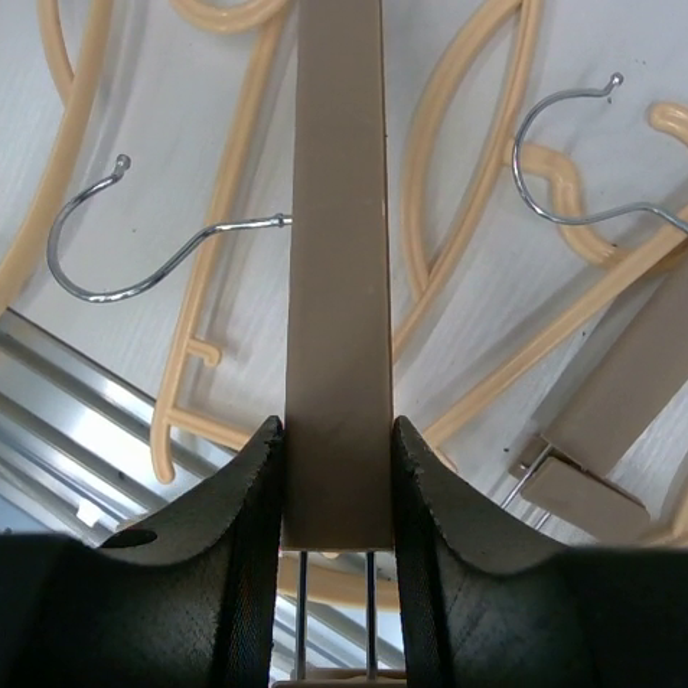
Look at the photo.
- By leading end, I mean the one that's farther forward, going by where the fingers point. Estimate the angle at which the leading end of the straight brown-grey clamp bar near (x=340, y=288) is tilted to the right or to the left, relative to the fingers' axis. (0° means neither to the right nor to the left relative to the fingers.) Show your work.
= Ends: upper (x=337, y=0); lower (x=343, y=550)
Axis, lower to upper (right, down, forward): x=-0.01, y=-0.97, z=0.24
Fingers: x=0.01, y=-0.76, z=0.65
Result: To the left by 1 degree.
